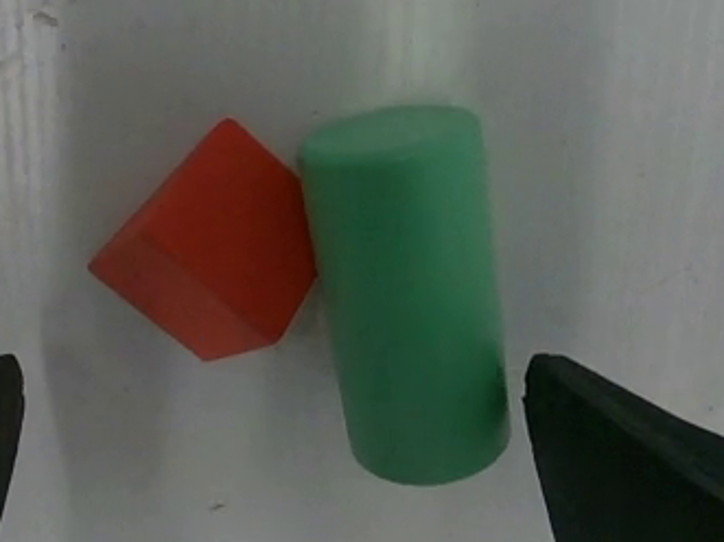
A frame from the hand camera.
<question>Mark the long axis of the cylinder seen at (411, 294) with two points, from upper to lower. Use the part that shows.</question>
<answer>(382, 109) and (440, 483)</answer>
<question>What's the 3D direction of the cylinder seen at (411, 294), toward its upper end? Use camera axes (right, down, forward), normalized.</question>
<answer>[-0.16, -0.92, -0.35]</answer>
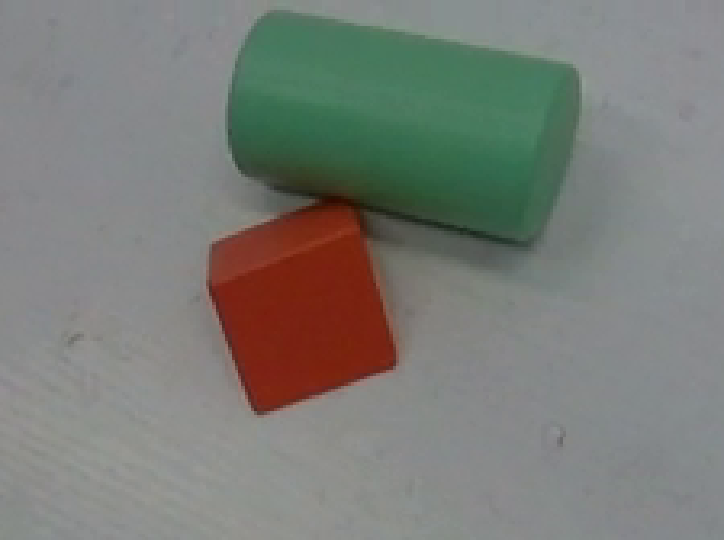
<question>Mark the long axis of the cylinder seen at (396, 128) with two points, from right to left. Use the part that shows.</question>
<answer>(564, 168) and (230, 89)</answer>
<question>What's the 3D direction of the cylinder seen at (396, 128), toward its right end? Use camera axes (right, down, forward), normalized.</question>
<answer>[0.92, 0.26, -0.29]</answer>
